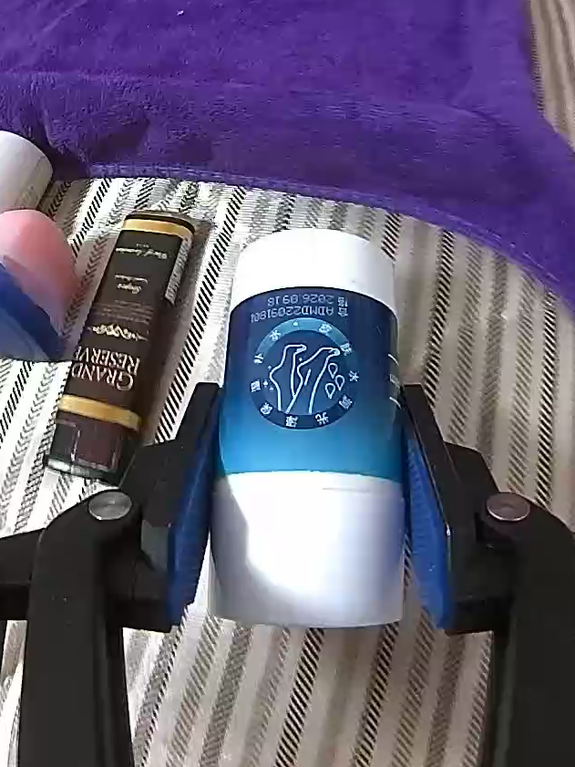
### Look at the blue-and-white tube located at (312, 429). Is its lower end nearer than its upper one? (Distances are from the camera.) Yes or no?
Yes

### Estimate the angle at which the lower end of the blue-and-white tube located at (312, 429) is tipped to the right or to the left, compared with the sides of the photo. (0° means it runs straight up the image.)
Left by 1°

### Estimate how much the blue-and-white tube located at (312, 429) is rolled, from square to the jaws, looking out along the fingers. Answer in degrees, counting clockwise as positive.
1

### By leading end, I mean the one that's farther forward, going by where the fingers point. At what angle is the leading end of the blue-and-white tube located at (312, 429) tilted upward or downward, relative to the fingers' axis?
Up by 47°

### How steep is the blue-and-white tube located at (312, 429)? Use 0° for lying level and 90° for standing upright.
4°

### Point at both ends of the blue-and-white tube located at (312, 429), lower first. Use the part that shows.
(308, 626) and (315, 229)

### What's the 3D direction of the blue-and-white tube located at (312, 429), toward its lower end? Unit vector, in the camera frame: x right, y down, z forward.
(-0.03, 0.97, -0.26)

